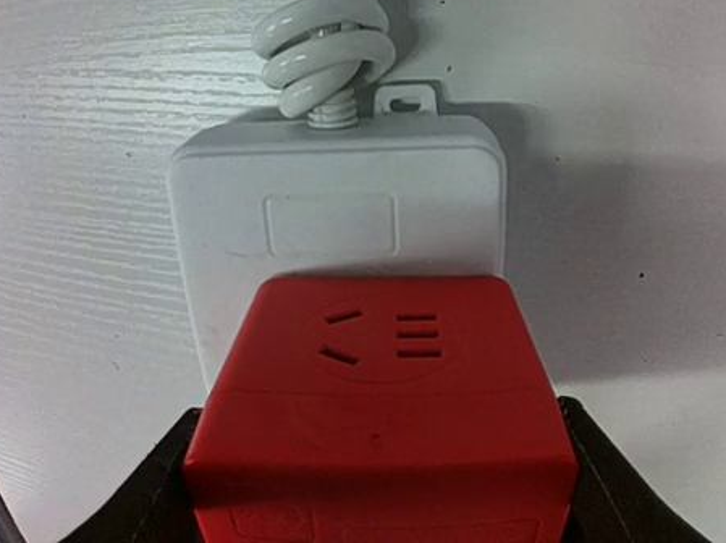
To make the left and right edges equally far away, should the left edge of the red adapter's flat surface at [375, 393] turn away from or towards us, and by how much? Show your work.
Normal (right, down, forward): x=-0.02, y=-0.89, z=-0.46
Result: Turn it towards us by 1°
